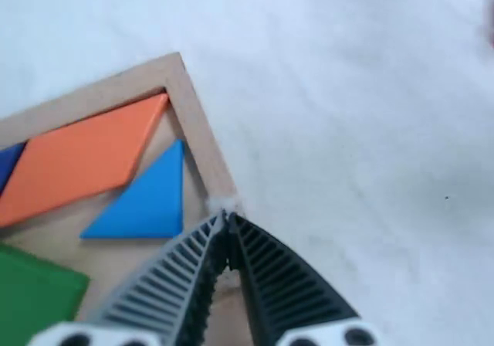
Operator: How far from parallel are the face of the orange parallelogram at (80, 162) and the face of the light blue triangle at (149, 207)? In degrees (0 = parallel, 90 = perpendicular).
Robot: 3°.
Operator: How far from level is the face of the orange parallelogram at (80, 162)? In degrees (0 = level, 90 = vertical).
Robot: 5°.
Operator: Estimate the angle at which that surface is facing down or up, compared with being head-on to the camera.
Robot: Up by 5°.
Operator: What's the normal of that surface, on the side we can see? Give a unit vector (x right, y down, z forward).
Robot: x=0.02, y=-0.05, z=-1.00
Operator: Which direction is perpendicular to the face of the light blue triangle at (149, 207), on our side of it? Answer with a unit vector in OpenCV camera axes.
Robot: x=-0.02, y=-0.02, z=-1.00
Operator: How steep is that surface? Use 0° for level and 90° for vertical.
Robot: 6°.
